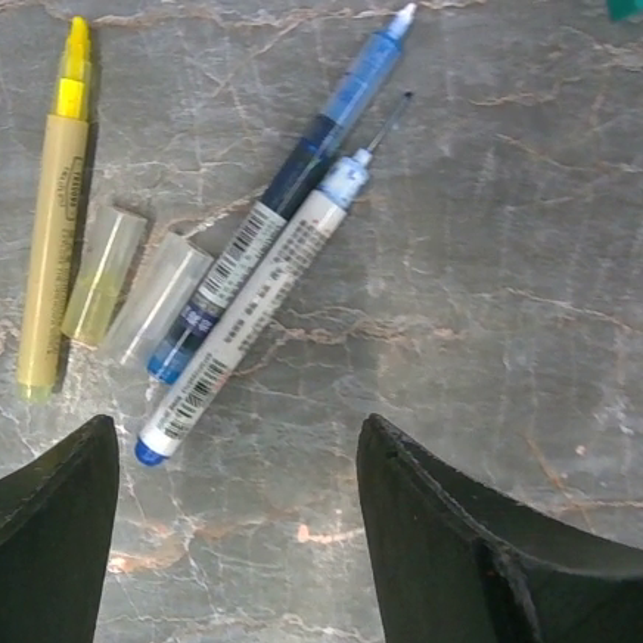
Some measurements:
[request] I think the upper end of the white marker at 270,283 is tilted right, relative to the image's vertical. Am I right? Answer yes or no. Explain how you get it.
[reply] Ends: upper 409,91; lower 141,462
Result: Yes
